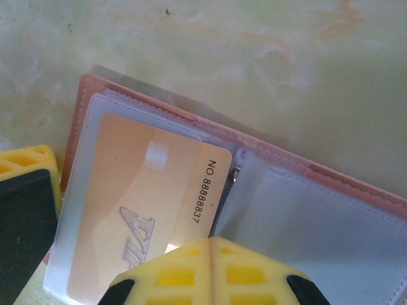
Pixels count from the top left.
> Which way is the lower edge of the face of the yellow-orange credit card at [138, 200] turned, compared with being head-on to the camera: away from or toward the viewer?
Away.
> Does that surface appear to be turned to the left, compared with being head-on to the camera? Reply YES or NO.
YES
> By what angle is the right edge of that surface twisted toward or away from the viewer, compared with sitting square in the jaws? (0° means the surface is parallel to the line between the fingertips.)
13° toward.
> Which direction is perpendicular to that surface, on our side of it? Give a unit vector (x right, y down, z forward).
[-0.23, 0.07, -0.97]
